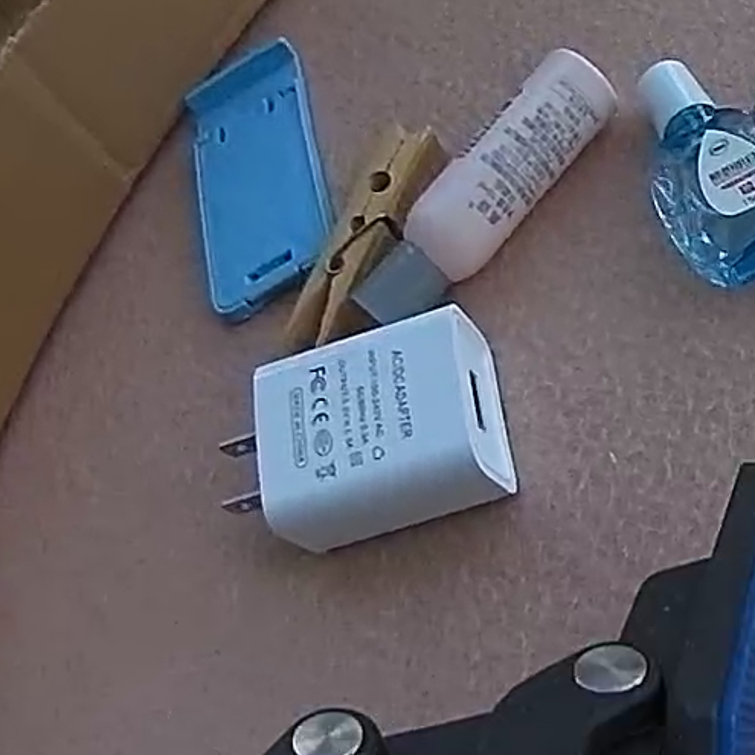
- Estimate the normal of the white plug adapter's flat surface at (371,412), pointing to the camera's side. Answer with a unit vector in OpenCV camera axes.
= (-0.44, -0.38, -0.81)
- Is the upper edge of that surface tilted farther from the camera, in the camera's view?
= yes
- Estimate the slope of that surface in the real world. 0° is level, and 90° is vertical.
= 1 degree
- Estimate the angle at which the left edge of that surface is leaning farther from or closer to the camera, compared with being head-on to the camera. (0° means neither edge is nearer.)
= 29 degrees farther from the camera
